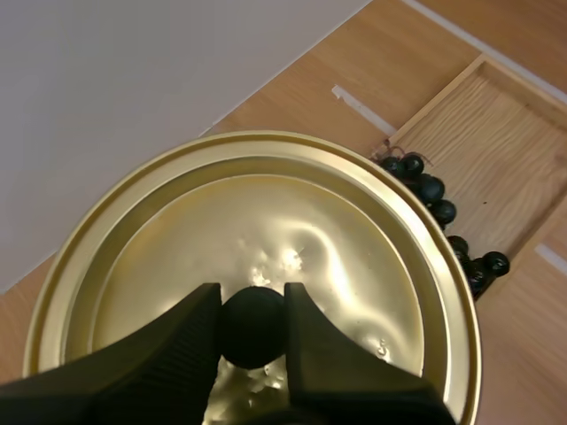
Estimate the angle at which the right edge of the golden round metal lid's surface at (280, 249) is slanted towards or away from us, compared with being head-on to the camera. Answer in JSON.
{"direction": "towards", "degrees": 1}

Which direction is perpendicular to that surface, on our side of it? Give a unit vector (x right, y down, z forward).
x=-0.01, y=-0.23, z=-0.97

